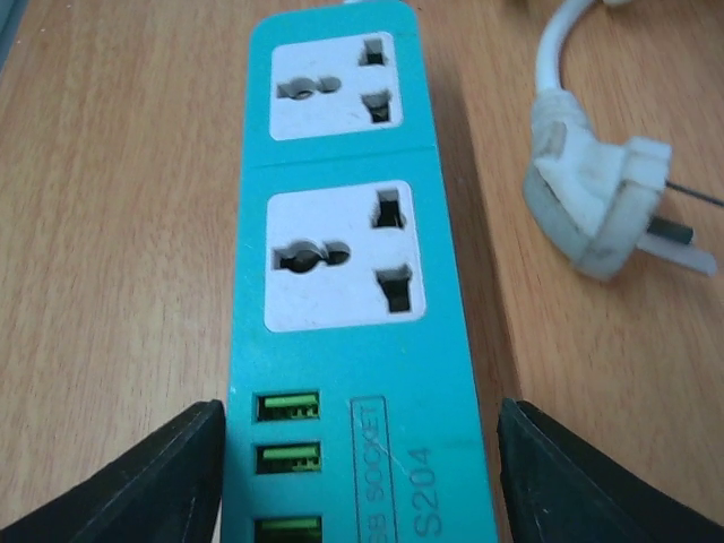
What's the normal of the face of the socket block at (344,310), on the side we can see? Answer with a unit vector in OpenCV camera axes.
x=-0.10, y=-0.39, z=-0.92
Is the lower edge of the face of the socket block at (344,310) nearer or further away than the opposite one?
Nearer
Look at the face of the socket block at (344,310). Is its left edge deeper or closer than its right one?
Deeper
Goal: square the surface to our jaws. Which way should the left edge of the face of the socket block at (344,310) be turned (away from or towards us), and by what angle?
Turn it 6 degrees towards us
